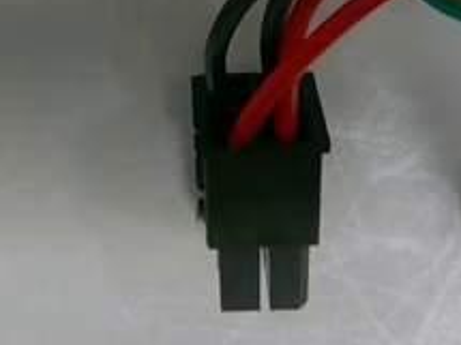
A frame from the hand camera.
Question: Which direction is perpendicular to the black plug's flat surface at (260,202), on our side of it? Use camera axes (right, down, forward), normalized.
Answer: (0.10, 0.62, -0.78)

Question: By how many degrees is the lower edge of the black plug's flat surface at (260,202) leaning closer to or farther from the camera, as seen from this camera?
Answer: 41° farther from the camera

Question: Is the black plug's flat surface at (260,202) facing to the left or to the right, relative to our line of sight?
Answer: To the right

